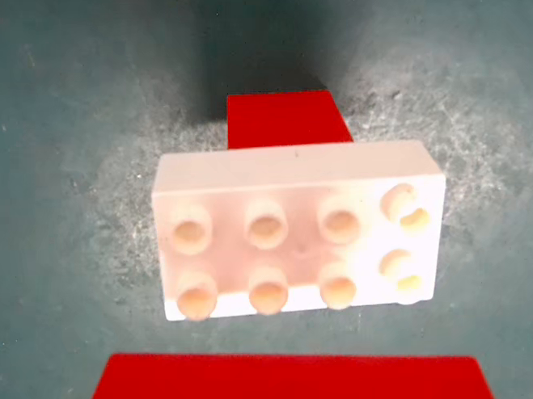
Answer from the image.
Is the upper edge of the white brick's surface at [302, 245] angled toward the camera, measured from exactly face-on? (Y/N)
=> Y
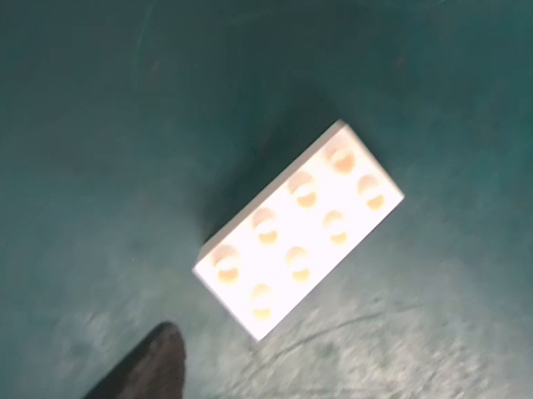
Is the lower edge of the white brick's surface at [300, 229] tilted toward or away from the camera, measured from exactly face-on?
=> Away from the camera
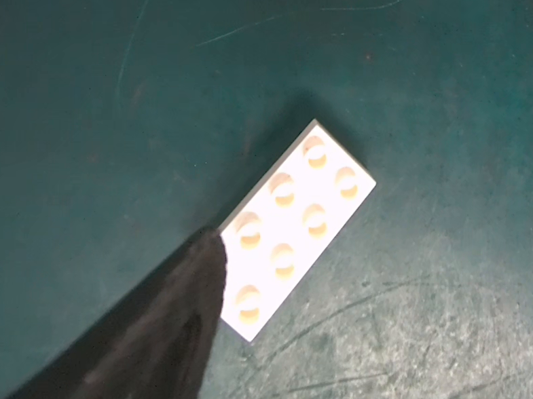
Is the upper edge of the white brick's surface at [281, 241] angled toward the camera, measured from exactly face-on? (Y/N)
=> Y
